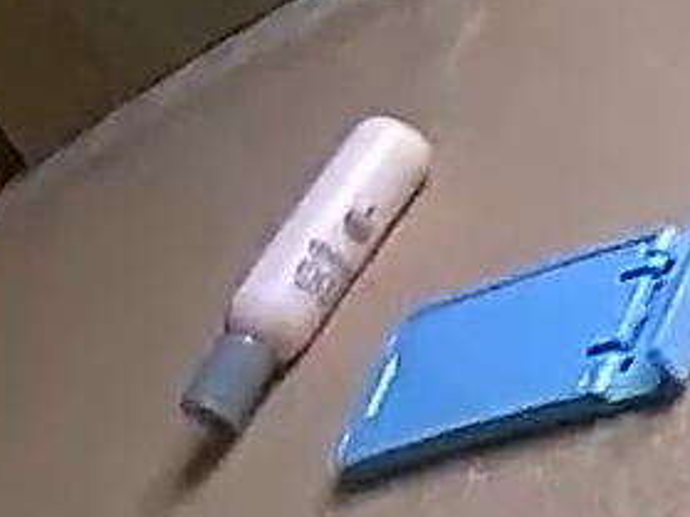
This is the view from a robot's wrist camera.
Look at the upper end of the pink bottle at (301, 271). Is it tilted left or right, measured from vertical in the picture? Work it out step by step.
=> Ends: upper (407, 125); lower (204, 423)
Result: Right.
